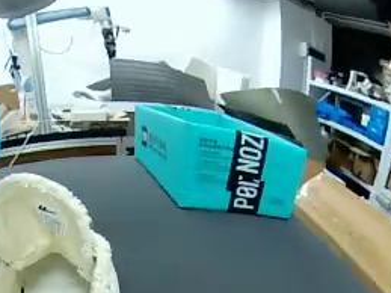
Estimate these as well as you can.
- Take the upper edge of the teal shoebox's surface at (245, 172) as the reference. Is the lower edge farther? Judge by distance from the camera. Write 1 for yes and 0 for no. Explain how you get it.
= Normal (right, down, forward): x=0.35, y=0.23, z=-0.91
Result: 1
